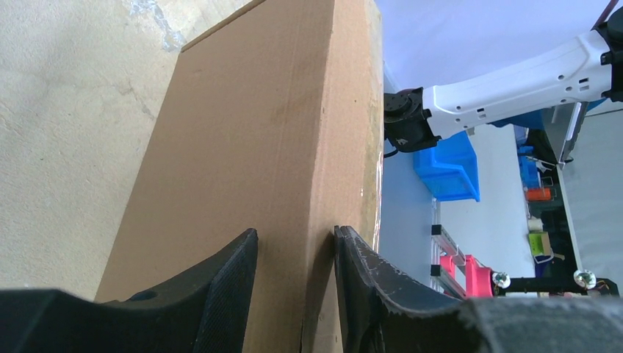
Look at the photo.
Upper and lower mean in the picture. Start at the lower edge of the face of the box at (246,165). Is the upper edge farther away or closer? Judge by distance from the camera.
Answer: farther away
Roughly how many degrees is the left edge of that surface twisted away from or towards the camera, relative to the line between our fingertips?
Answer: 35 degrees away from the camera
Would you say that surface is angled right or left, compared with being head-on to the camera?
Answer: left
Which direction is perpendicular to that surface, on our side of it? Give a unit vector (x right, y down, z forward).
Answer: x=-0.58, y=-0.36, z=-0.73
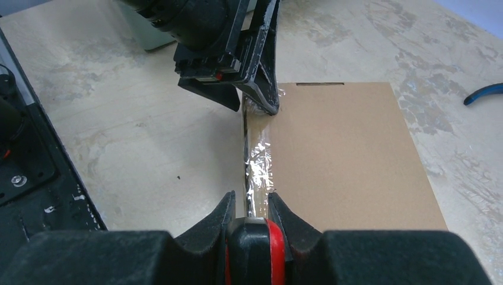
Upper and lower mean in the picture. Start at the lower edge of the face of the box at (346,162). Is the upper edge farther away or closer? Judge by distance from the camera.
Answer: farther away
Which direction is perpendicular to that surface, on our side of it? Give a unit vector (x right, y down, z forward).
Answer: x=0.05, y=-0.51, z=-0.86
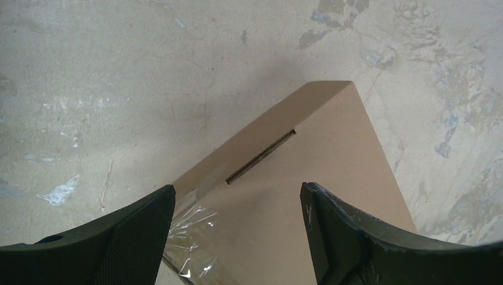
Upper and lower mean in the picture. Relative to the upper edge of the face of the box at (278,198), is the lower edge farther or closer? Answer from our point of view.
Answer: farther
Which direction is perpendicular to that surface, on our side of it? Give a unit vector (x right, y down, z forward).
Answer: x=0.32, y=0.19, z=-0.93
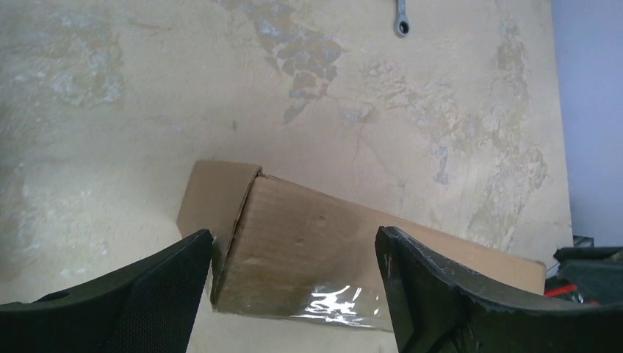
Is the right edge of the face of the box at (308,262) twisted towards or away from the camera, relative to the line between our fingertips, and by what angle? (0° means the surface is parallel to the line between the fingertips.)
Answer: 27 degrees away from the camera
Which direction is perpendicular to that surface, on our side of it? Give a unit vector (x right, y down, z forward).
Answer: x=0.45, y=0.02, z=-0.89
